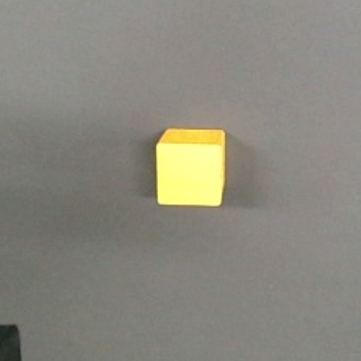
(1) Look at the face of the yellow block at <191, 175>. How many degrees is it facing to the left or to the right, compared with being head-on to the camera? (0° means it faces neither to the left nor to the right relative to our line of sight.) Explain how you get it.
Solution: Normal (right, down, forward): [-0.11, 0.30, -0.95]
Result: 5 deg left
